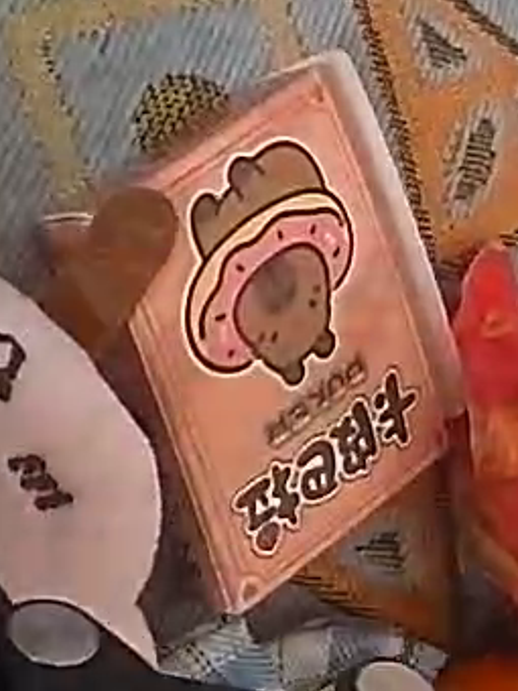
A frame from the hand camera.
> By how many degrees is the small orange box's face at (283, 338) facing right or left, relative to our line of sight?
35 degrees right.
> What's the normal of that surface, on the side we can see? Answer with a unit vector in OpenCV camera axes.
(0.55, 0.04, -0.83)
